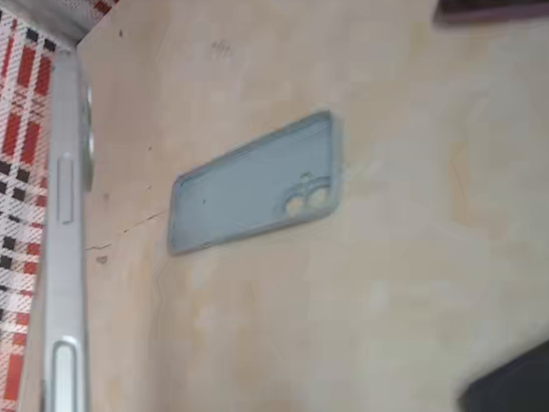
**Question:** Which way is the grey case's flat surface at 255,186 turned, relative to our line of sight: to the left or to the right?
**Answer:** Left

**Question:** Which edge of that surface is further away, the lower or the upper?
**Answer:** Upper

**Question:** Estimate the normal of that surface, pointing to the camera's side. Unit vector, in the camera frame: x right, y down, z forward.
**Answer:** (-0.53, -0.34, -0.78)

